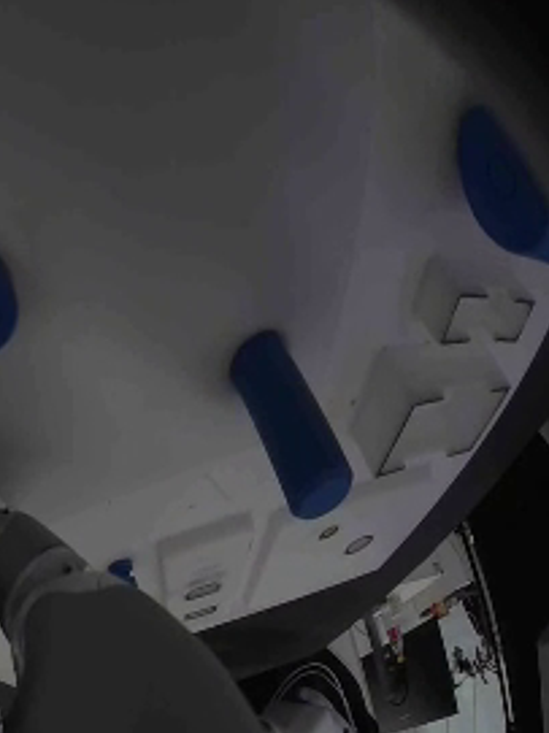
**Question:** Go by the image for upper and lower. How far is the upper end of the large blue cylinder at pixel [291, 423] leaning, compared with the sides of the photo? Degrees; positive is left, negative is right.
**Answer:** 27

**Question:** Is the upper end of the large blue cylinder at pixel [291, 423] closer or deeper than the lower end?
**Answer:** deeper

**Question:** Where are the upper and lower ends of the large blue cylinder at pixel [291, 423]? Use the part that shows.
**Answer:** [244, 342] and [331, 509]

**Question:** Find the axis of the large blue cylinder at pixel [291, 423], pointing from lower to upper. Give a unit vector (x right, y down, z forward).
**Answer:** [-0.50, -0.67, 0.56]

